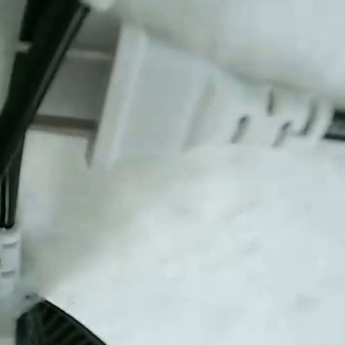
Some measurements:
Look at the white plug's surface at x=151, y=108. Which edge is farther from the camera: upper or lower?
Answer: The lower edge
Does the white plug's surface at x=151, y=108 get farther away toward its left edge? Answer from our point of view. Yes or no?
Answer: No
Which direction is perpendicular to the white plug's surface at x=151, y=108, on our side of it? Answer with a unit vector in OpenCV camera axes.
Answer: x=0.32, y=0.55, z=-0.77
